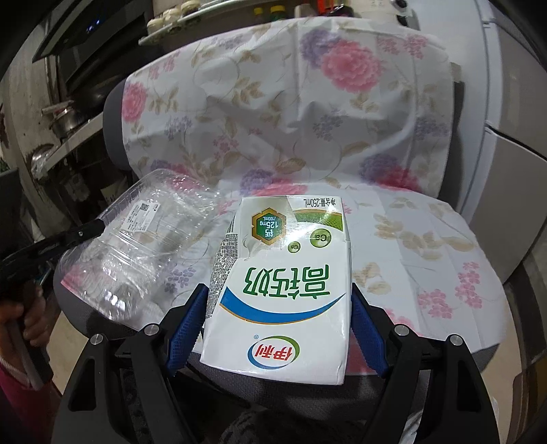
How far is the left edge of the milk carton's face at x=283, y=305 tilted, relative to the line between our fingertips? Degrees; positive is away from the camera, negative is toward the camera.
10
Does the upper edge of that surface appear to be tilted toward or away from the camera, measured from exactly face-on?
Away.
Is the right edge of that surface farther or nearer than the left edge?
Nearer.
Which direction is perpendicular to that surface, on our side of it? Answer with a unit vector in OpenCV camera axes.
(-0.17, -0.67, -0.72)
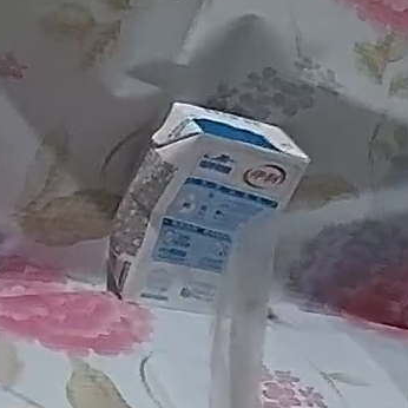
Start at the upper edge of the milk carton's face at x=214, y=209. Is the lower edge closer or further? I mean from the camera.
Further.
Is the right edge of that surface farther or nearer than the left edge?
Farther.
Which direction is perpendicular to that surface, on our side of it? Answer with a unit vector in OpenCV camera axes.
(0.22, 0.51, -0.83)
